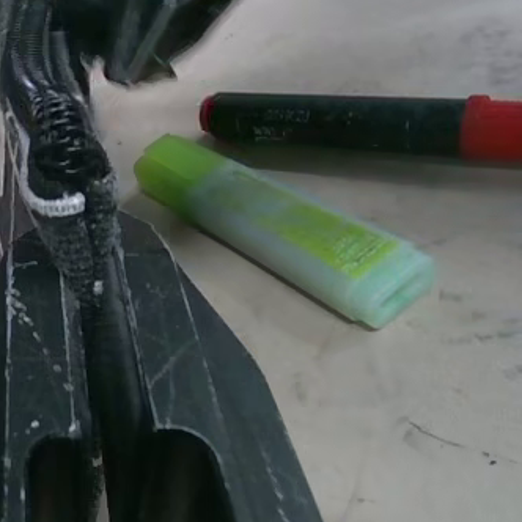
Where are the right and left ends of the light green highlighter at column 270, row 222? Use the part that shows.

column 417, row 305 and column 143, row 150

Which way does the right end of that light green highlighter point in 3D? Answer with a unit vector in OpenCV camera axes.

(0.64, 0.44, -0.63)

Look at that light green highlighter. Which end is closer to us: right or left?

the right end

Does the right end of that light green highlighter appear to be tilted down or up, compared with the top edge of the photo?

down

